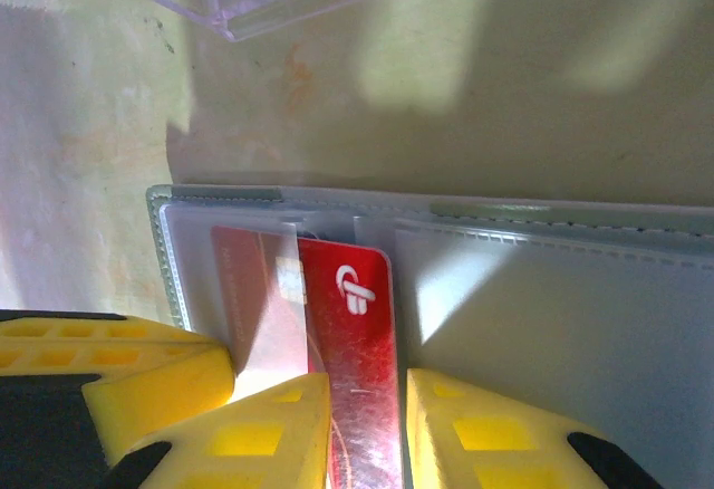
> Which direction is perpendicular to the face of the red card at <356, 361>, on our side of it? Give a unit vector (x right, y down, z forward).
[-0.56, 0.32, -0.76]
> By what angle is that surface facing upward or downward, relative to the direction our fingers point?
6° upward
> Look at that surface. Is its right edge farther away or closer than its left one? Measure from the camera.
closer
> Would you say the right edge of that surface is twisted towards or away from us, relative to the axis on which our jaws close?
towards us
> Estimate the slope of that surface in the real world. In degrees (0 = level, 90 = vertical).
3°
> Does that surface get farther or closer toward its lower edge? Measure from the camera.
farther
